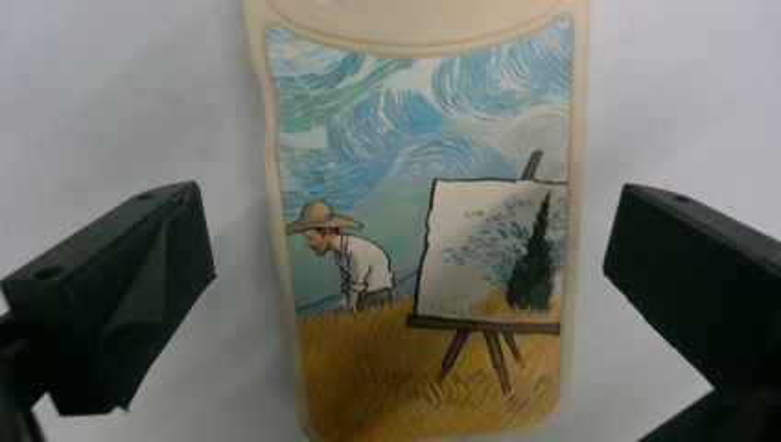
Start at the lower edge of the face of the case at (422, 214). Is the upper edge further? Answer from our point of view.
no
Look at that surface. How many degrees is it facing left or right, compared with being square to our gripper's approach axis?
right by 5 deg
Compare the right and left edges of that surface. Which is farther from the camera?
the right edge
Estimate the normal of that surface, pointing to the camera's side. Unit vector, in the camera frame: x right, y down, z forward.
[0.08, 0.20, -0.98]
